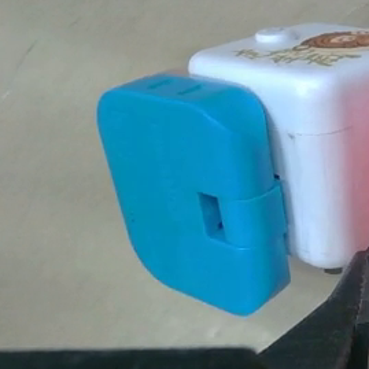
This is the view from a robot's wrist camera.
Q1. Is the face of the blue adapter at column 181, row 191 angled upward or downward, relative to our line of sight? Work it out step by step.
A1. Normal (right, down, forward): x=-0.70, y=0.42, z=-0.57
Result: Down.

